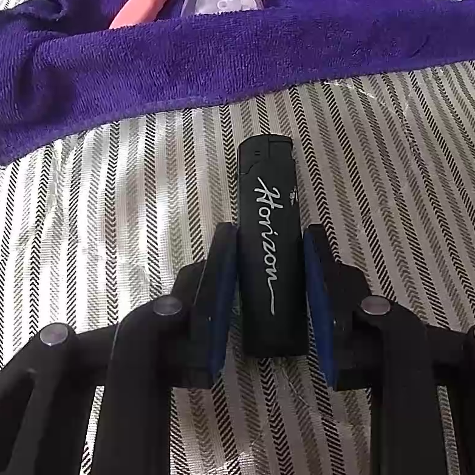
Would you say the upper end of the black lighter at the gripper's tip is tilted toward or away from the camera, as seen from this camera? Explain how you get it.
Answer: Ends: upper 267,134; lower 275,358
Axis, lower to upper (right, down, forward): (0.00, -0.97, 0.24)
Result: Away.
